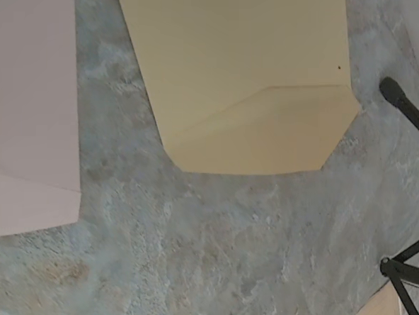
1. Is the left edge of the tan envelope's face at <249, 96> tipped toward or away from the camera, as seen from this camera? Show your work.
Normal (right, down, forward): (0.61, 0.07, -0.79)
Result: toward
